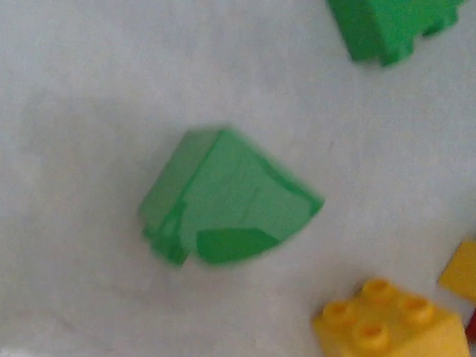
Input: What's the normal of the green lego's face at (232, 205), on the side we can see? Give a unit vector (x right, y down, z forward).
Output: (0.34, 0.08, -0.94)
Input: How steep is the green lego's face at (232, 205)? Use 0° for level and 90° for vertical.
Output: 1 degree
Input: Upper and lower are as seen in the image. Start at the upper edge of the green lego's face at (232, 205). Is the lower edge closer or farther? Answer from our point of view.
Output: farther
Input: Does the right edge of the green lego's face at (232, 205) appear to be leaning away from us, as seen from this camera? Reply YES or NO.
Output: YES
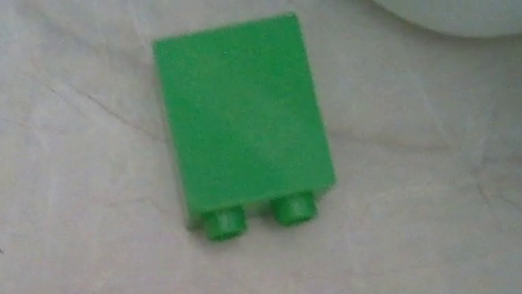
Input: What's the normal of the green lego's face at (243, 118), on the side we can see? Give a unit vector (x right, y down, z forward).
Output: (0.15, -0.36, -0.92)
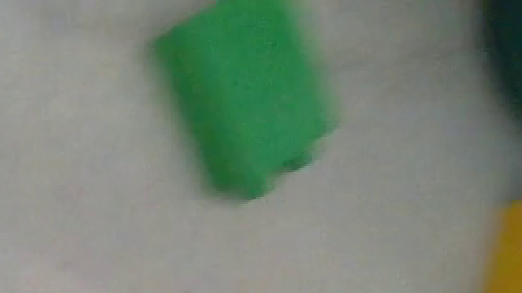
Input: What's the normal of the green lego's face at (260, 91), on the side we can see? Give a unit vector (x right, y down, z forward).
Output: (0.64, -0.17, -0.75)
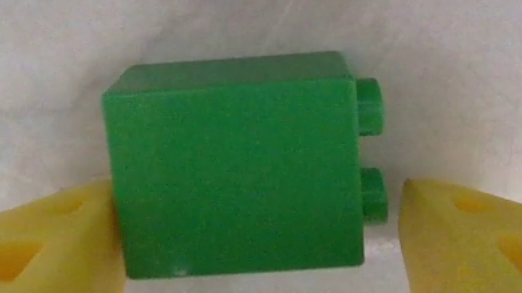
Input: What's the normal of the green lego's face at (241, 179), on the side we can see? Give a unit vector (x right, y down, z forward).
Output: (-0.02, 0.35, -0.94)
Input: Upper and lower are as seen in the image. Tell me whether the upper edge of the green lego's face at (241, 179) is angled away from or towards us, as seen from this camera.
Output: towards
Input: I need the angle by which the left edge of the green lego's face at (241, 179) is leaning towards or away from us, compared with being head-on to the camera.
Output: away by 3 degrees
